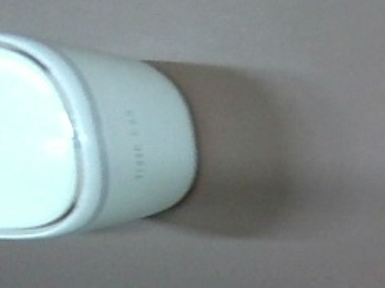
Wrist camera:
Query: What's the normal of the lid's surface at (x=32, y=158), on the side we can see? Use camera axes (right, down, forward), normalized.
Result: [-0.49, 0.10, -0.86]
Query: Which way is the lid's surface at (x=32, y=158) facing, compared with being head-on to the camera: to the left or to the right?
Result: to the left
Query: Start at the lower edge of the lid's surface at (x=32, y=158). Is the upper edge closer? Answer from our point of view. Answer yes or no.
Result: yes
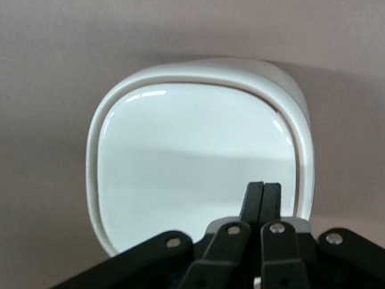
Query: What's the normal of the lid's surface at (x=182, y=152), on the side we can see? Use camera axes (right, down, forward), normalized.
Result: [-0.33, 0.32, -0.89]
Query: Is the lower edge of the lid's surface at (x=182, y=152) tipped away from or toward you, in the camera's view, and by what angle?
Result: 21° away from me
